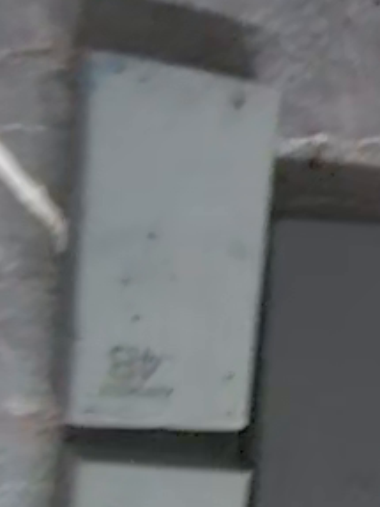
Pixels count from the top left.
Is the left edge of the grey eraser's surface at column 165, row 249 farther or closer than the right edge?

Closer

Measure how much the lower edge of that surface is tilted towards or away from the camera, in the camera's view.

Away from the camera by 8 degrees

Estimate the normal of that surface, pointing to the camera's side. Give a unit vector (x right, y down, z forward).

[0.27, 0.14, -0.95]

